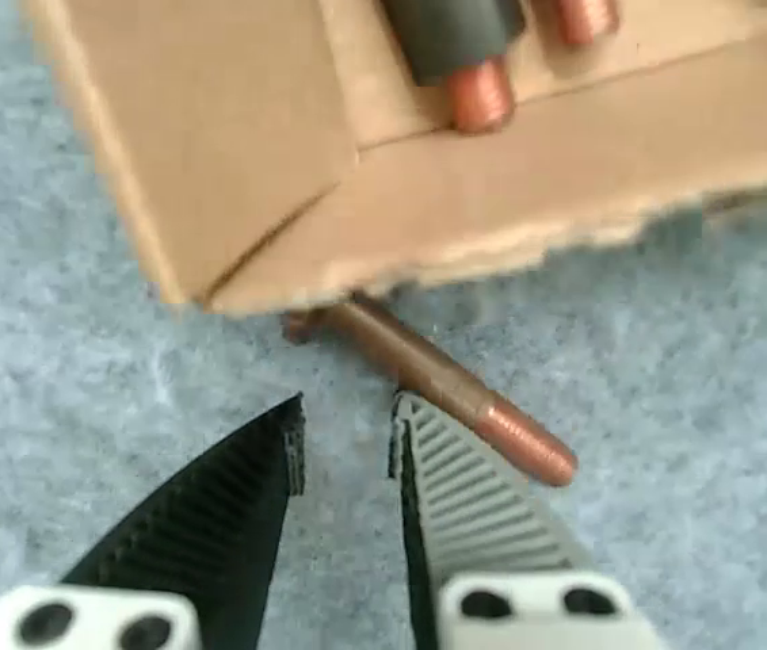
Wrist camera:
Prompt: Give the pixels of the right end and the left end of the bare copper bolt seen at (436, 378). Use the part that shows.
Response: (572, 478) and (313, 287)

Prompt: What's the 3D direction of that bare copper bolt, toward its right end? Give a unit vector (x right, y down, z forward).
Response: (0.79, 0.59, 0.15)

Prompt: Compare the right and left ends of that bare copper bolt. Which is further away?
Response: Right

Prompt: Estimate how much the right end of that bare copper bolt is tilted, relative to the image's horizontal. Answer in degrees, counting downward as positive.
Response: 36

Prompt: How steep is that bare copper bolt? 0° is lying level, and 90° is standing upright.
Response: 8°

